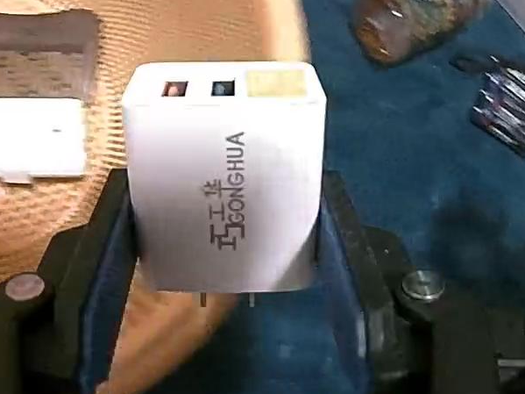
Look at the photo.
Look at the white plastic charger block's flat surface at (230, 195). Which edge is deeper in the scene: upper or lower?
The lower edge
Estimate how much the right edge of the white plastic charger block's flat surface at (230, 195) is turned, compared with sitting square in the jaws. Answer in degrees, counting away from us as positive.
-1
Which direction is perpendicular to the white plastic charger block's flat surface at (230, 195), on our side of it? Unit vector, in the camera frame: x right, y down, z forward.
x=0.04, y=0.51, z=-0.86
